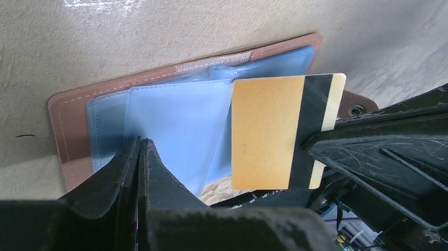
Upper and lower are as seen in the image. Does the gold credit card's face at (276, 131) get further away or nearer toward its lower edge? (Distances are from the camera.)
further away

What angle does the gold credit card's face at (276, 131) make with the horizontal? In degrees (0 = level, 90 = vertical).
38°

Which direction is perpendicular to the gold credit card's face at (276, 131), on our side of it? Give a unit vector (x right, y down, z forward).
[0.07, 0.52, -0.85]

